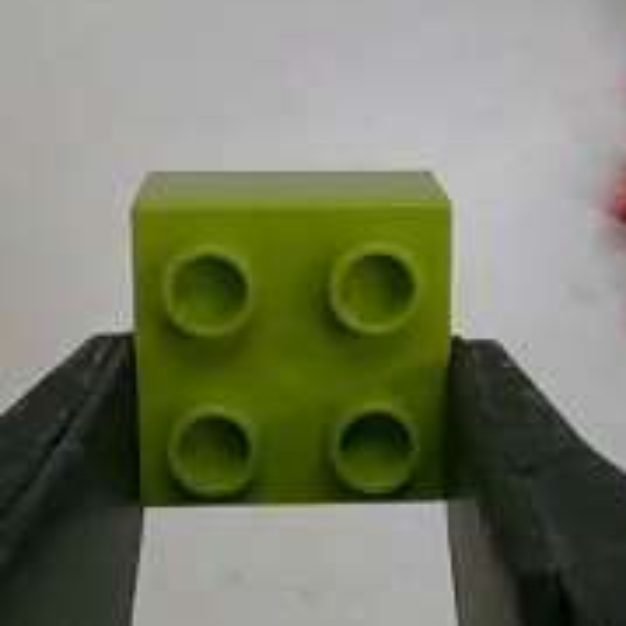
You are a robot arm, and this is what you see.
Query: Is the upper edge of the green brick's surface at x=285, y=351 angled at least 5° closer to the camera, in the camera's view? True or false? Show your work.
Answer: Normal (right, down, forward): [0.05, 0.25, -0.97]
Result: true
